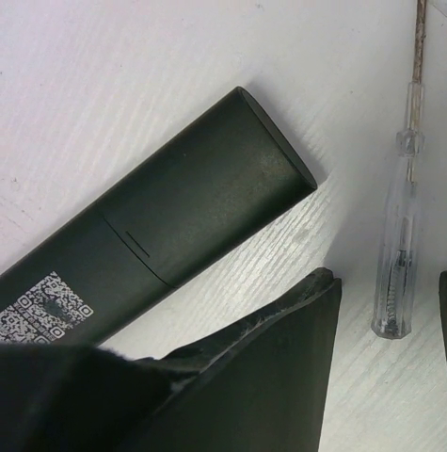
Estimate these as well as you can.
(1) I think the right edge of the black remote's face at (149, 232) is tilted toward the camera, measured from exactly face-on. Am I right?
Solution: Yes.
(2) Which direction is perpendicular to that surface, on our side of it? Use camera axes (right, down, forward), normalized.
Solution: [-0.36, 0.27, -0.89]
